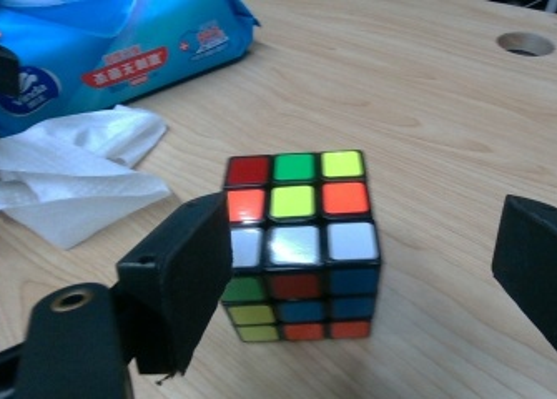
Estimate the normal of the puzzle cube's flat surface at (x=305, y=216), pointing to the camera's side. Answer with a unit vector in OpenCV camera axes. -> [-0.15, -0.64, -0.75]
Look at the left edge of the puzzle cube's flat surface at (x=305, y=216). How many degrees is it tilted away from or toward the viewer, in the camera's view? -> 7 deg away from the viewer
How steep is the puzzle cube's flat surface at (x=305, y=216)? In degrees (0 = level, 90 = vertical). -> 2 deg
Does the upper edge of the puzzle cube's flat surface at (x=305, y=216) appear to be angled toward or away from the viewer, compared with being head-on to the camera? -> away from the viewer
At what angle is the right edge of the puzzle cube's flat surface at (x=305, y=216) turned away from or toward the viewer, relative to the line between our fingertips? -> 3 deg toward the viewer
